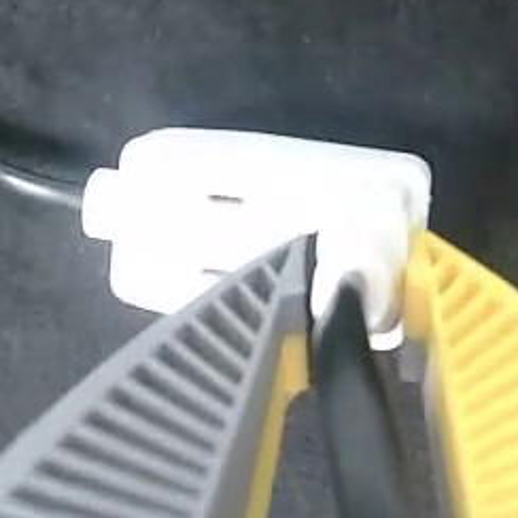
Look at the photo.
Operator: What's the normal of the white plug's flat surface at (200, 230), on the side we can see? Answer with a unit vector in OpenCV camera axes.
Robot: (-0.43, 0.15, -0.89)
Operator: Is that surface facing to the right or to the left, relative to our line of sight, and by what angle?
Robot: 29° left.
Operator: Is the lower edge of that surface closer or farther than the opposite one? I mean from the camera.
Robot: Farther.
